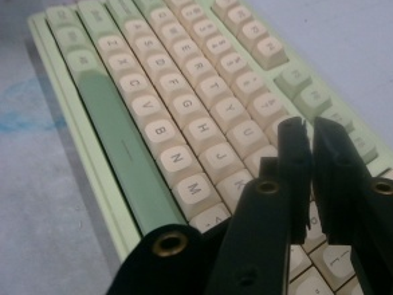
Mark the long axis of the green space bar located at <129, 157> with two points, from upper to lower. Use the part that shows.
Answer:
<91, 74> and <165, 234>
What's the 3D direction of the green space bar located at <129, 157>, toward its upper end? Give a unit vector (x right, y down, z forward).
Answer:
[-0.43, -0.74, 0.52]
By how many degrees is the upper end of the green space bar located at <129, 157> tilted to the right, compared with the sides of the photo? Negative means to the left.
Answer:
-25
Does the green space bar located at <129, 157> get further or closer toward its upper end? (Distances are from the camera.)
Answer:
further
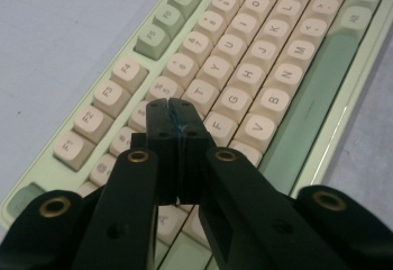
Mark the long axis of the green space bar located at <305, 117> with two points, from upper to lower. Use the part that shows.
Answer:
<343, 34> and <272, 187>
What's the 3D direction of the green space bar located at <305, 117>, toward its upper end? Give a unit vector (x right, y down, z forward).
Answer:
[0.47, -0.82, 0.32]
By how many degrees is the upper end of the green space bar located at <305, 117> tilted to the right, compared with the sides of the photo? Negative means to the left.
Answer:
25
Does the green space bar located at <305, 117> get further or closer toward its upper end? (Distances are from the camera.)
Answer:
further
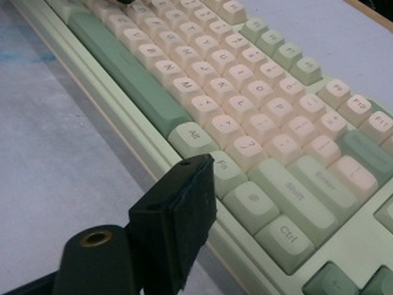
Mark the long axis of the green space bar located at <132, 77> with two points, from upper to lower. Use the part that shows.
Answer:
<74, 12> and <179, 129>
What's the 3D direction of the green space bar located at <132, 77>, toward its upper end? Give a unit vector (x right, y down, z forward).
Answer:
[-0.55, -0.64, 0.54]
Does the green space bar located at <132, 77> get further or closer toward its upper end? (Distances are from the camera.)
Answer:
further
